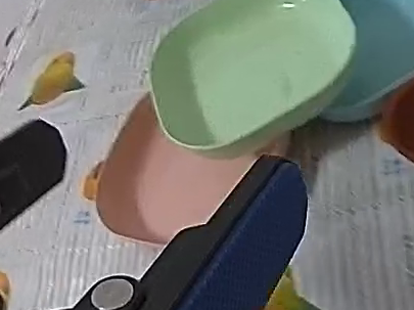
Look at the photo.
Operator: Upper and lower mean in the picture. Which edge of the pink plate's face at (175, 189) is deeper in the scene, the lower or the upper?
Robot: Upper.
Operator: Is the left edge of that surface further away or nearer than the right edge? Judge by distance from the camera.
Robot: Further away.
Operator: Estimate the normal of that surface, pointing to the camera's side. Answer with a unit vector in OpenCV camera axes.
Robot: [-0.51, -0.52, -0.69]
